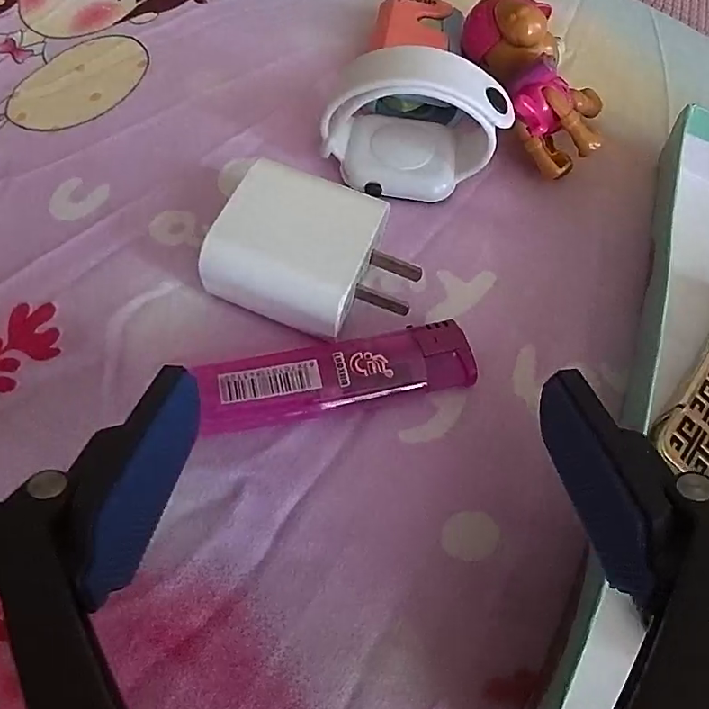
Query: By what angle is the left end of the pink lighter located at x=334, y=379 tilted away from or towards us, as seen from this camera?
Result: 7 degrees towards
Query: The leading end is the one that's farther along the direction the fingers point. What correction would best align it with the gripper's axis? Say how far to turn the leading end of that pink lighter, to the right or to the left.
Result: Turn it 75 degrees left
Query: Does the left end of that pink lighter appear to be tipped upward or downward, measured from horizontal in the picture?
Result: Down
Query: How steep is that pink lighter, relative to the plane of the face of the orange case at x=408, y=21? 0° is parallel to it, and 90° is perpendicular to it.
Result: 4 degrees
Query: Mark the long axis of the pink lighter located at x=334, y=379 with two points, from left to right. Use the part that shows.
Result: x=194, y=407 and x=473, y=344
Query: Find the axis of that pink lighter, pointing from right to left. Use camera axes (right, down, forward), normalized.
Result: x=-0.96, y=0.22, z=-0.15
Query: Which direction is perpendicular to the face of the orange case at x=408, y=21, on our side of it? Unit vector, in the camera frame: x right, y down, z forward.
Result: x=0.14, y=-0.36, z=-0.92
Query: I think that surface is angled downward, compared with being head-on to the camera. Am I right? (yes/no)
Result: No
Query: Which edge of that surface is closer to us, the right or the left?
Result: Left
